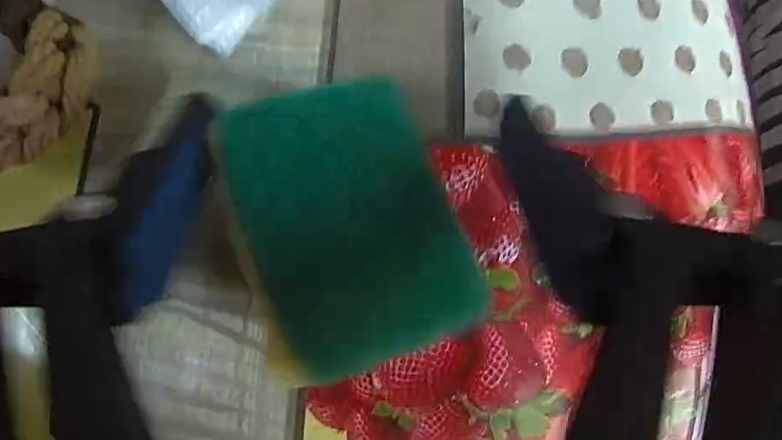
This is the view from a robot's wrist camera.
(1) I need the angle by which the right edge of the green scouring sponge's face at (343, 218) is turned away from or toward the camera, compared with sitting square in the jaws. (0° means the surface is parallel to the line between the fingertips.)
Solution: away from the camera by 3°
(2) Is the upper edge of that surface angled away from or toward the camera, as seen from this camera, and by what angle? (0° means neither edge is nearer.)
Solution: away from the camera by 10°
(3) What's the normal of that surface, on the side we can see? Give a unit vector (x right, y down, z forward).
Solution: x=0.12, y=-0.17, z=-0.98
